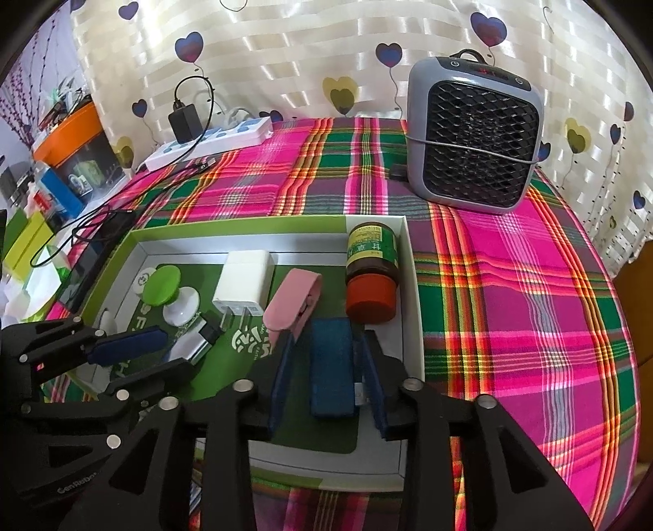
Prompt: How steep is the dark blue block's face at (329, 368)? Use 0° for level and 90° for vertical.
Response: 2°

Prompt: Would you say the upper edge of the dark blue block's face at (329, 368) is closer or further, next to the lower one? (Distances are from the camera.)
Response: Further

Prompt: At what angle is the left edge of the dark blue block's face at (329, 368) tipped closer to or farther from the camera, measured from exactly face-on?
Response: Farther by 6°

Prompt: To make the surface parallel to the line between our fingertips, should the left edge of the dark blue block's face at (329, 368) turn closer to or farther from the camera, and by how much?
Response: Turn it closer to the camera by 7°

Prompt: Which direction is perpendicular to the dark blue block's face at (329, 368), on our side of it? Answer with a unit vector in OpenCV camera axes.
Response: (-0.12, -0.61, -0.78)

